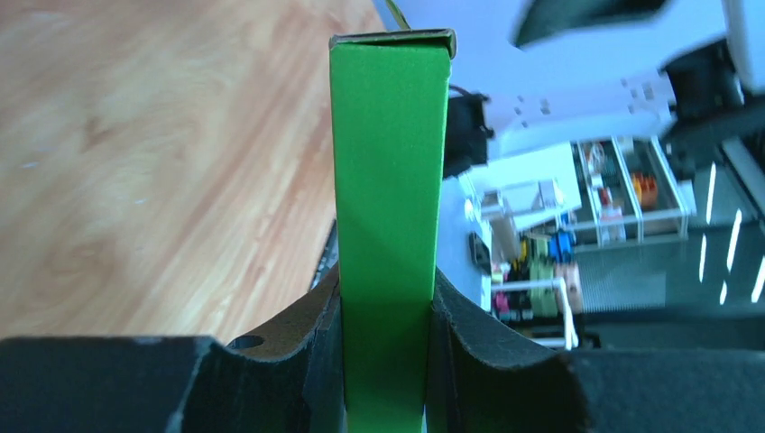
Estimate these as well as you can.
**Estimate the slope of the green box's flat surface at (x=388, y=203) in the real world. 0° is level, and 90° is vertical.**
70 degrees

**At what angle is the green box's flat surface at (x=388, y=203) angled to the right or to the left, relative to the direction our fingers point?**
To the right by 1 degree

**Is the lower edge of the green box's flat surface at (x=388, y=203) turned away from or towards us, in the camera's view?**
Away from us

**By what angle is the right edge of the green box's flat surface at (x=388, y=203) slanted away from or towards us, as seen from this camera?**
Away from us by 1 degree

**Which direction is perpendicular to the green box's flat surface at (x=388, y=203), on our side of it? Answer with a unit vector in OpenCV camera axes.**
(0.00, 0.38, -0.92)

